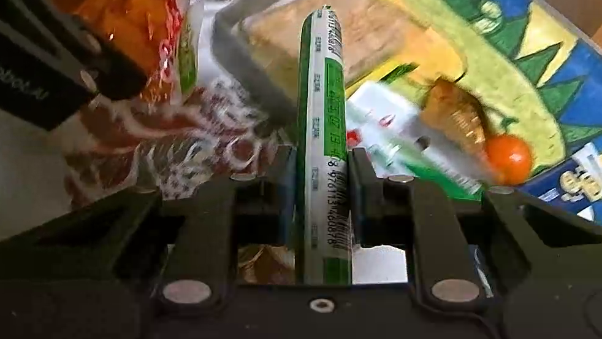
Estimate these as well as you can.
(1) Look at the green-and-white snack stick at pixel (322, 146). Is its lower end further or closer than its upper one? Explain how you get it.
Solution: Ends: lower (324, 285); upper (319, 7)
Axis, upper to lower (right, down, forward): x=-0.02, y=0.84, z=-0.54
Result: Closer.
